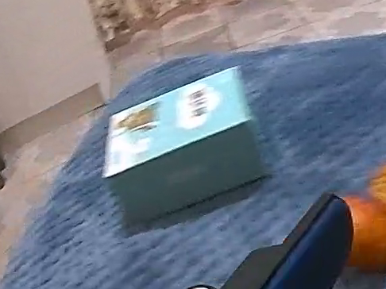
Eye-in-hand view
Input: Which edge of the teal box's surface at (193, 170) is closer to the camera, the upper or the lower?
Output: The upper edge
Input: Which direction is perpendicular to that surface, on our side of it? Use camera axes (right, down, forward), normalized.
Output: x=0.02, y=0.54, z=-0.84
